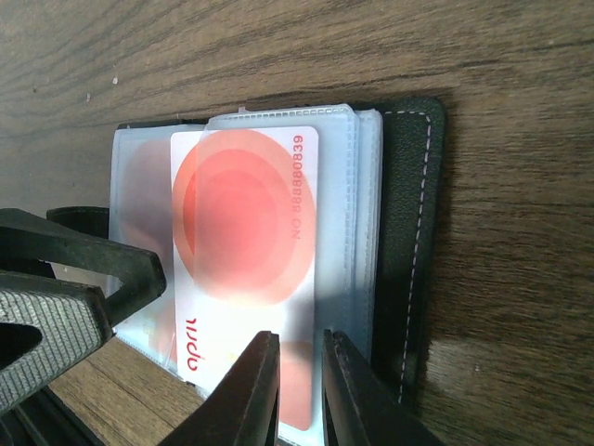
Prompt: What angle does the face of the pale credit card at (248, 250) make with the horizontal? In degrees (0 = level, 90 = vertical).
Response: 7°

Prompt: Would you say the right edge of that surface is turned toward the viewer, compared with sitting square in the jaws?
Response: yep

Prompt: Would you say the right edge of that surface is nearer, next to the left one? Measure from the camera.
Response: yep

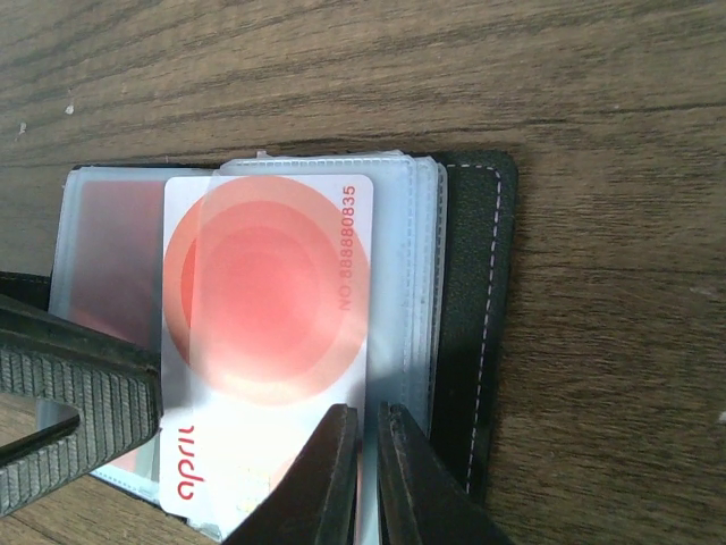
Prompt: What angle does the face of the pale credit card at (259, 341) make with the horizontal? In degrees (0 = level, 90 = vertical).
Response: 7°

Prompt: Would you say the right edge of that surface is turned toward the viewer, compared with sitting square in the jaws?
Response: yep

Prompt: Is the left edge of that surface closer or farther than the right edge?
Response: farther

